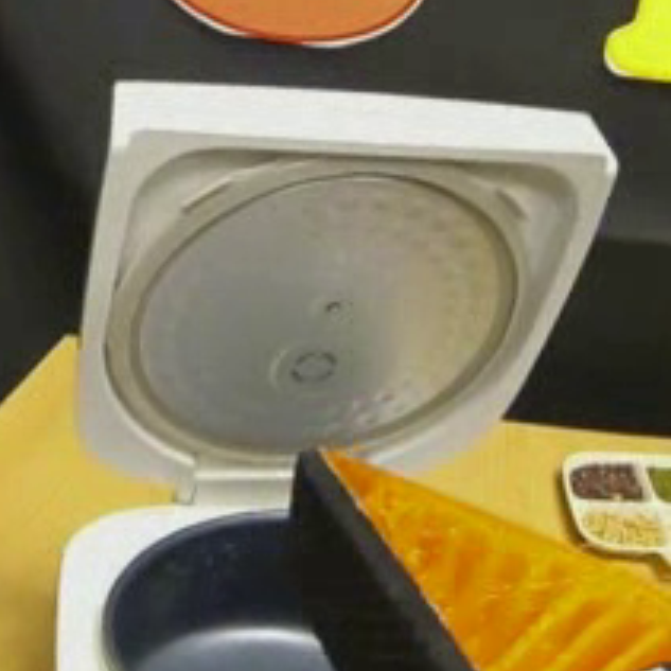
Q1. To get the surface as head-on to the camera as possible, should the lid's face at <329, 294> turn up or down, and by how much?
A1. turn it 41 deg up

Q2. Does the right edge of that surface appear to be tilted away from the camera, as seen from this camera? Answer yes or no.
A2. yes

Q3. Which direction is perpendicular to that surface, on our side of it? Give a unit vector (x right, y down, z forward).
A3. x=0.21, y=0.68, z=-0.70

